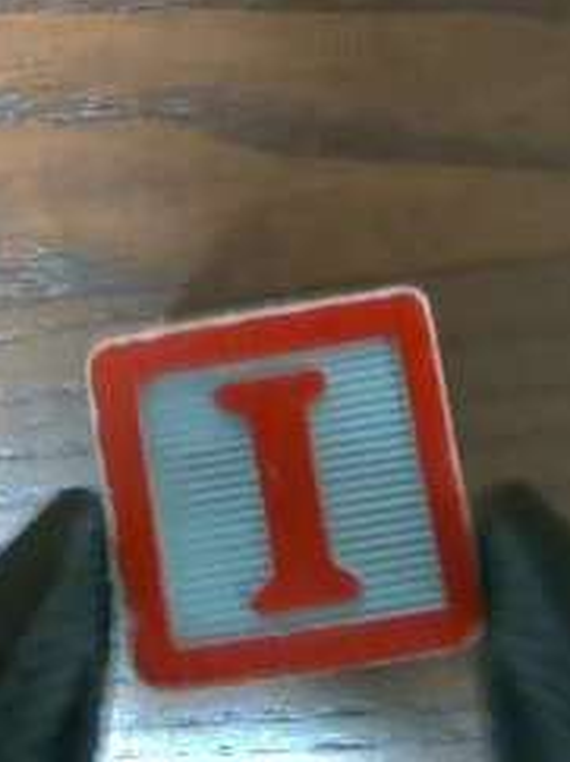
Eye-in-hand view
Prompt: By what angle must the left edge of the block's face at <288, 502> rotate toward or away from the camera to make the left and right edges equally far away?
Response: turn it toward the camera by 3 degrees

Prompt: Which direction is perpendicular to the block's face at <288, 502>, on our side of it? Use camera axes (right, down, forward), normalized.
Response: x=-0.06, y=0.07, z=-1.00

